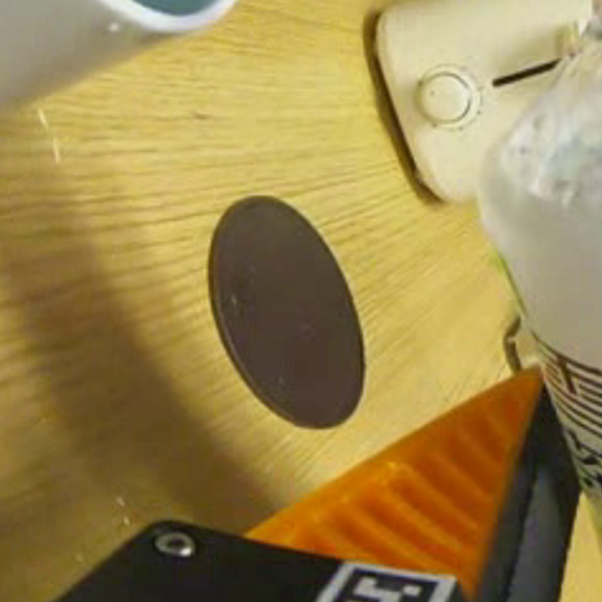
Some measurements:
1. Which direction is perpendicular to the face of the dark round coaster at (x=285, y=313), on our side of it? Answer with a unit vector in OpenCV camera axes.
x=0.81, y=-0.23, z=-0.54
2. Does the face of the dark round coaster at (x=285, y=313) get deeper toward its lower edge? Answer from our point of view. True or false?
false
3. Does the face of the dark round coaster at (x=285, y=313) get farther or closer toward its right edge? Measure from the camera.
farther
